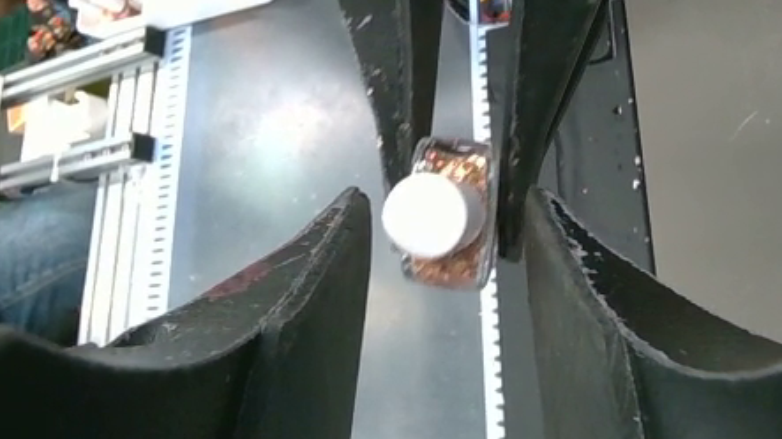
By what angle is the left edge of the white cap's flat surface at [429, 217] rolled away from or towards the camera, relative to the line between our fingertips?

away from the camera by 8°

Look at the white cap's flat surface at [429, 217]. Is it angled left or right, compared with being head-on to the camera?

left

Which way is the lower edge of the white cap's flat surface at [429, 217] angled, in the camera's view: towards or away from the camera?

towards the camera

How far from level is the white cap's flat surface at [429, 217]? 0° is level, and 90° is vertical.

21°

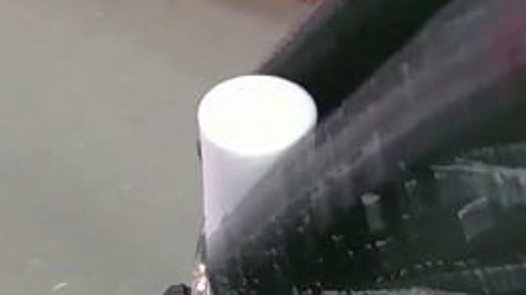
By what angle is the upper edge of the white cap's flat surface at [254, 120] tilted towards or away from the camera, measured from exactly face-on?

away from the camera by 42°

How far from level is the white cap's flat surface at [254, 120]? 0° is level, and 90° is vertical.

18°

